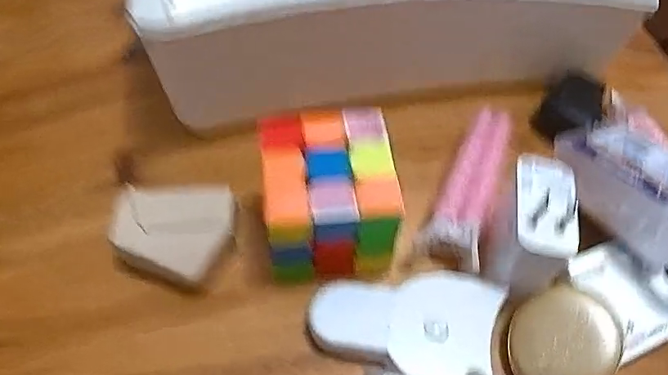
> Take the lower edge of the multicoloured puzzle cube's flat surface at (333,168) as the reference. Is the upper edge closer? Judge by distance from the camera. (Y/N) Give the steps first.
Normal (right, down, forward): (0.01, -0.57, -0.82)
Result: N
